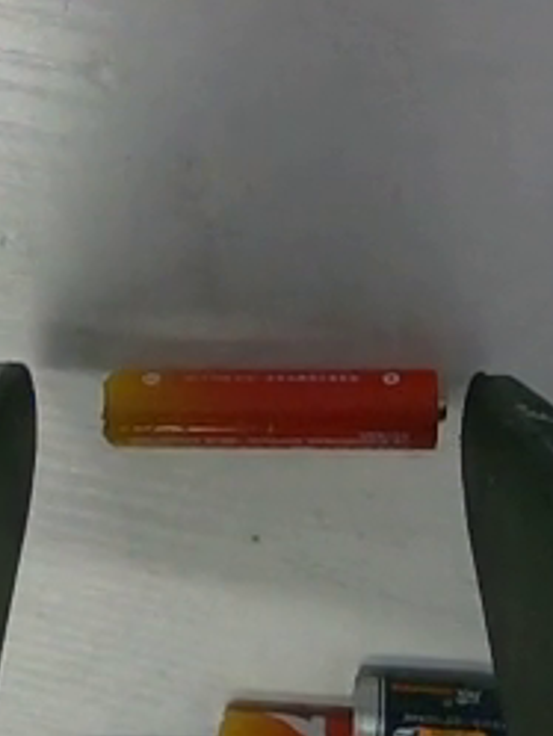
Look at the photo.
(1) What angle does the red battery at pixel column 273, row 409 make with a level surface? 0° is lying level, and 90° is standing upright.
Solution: 1°.
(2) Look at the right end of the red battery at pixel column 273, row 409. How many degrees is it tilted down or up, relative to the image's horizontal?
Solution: Up by 1°.
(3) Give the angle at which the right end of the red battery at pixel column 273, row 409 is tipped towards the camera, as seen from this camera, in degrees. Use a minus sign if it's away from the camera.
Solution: 5
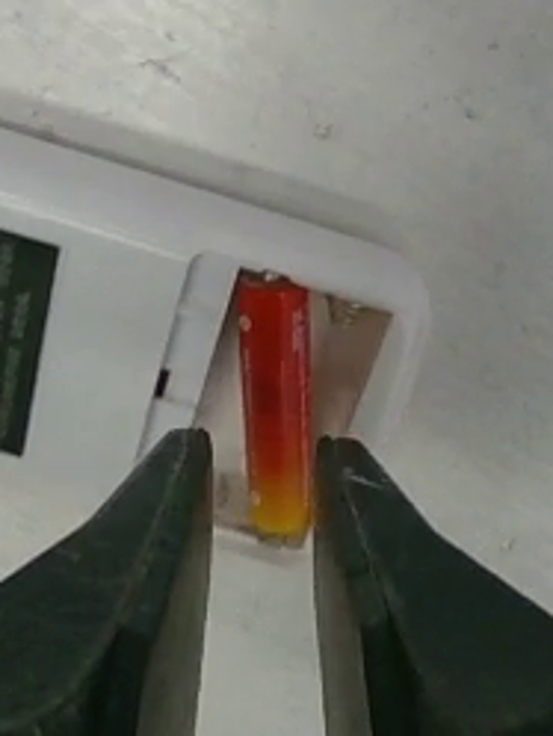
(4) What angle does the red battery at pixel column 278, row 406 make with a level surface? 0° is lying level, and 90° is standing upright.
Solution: 1°.
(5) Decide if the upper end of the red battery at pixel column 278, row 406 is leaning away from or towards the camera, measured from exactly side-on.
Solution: Towards the camera.
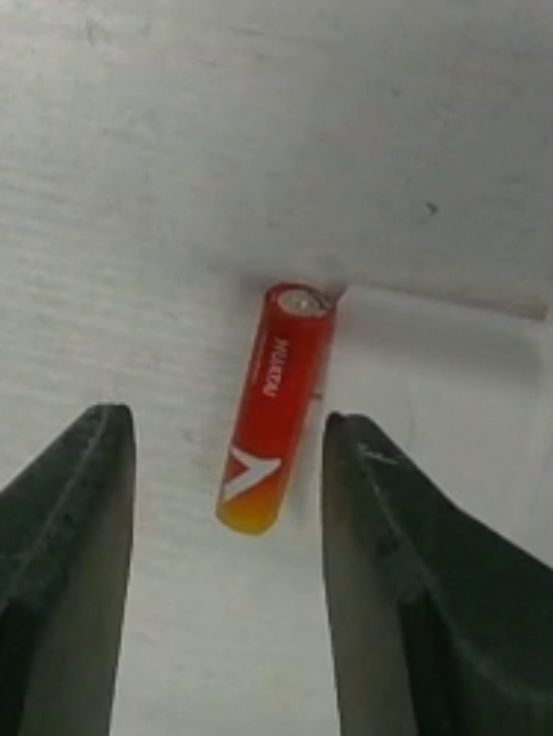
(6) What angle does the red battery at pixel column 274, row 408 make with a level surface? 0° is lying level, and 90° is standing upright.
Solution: 6°.
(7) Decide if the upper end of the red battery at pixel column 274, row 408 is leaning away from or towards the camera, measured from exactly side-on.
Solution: Towards the camera.
